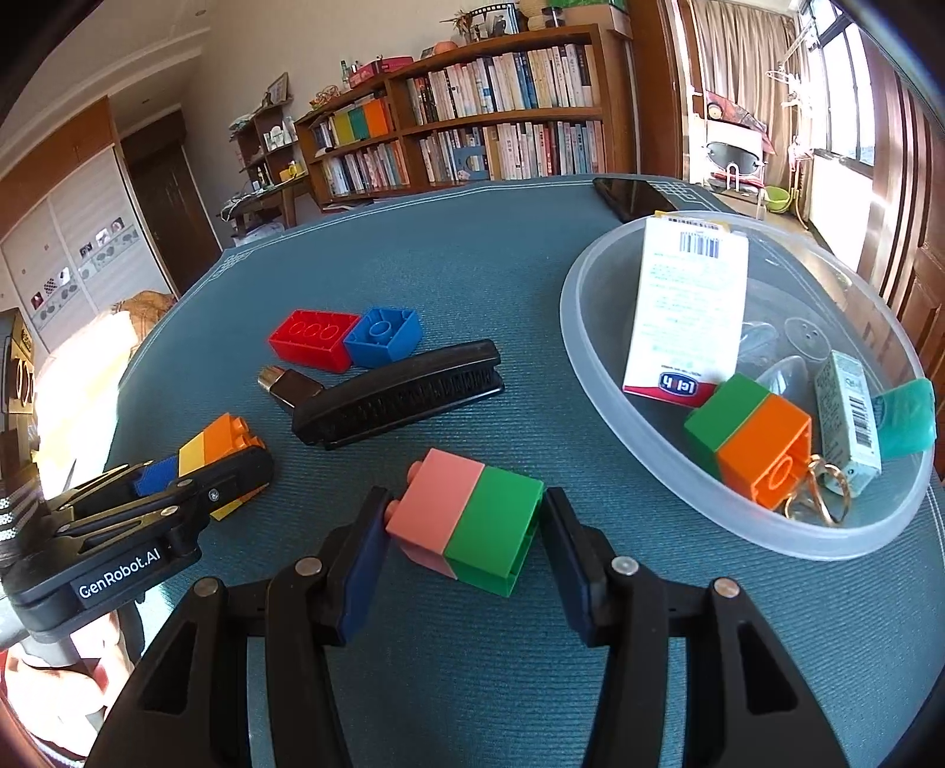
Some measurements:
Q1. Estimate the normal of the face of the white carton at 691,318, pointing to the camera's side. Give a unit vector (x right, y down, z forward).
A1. (-0.48, 0.11, -0.87)

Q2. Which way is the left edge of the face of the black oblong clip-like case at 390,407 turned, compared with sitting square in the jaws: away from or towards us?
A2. Towards.

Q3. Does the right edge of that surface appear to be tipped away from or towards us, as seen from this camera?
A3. Away.

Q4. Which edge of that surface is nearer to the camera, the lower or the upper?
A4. Upper.

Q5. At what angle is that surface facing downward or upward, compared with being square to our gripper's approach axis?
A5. Down by 29°.

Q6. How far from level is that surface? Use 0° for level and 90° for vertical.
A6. 89°.

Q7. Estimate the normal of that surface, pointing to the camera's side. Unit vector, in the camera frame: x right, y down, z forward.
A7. (0.29, 0.63, -0.72)

